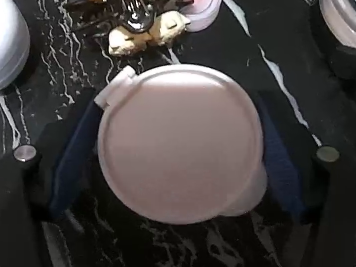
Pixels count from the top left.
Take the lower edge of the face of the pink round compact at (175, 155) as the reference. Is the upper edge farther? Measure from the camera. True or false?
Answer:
true
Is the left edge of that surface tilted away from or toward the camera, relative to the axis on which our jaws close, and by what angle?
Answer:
away from the camera by 7°
